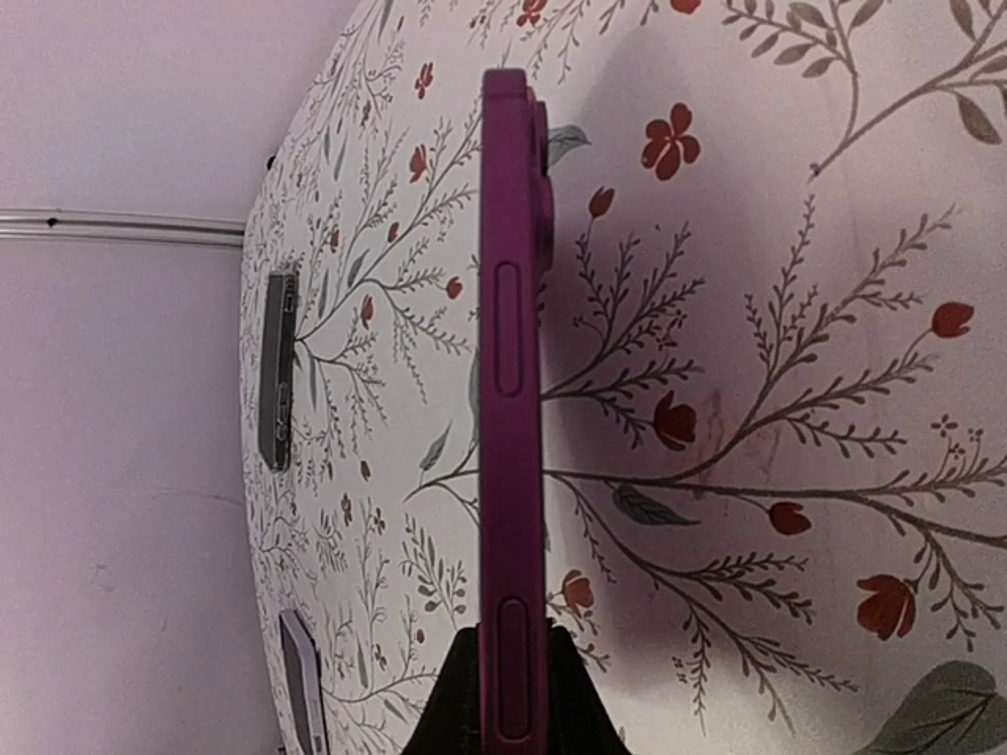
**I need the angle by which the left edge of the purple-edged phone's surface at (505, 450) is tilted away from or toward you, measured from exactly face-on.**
7 deg away.

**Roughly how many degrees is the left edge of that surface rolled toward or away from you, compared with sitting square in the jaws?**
7 deg away.

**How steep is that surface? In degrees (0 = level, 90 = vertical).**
48 deg.

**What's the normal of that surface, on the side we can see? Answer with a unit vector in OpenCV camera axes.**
x=-0.13, y=-0.22, z=-0.97

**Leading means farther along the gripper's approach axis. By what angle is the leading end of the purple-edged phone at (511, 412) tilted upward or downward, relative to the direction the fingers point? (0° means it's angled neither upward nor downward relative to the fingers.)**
51 deg up.

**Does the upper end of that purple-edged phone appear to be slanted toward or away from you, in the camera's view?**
Away.

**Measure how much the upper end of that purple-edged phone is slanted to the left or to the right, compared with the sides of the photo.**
0 deg.

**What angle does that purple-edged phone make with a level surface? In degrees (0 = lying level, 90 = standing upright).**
7 deg.

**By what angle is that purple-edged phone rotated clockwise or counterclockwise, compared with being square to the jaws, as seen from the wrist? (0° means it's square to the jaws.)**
1 deg CW.

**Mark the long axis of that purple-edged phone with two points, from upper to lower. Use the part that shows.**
(507, 69) and (513, 754)

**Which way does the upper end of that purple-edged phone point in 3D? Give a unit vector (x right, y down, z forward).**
x=-0.01, y=-0.97, z=0.23

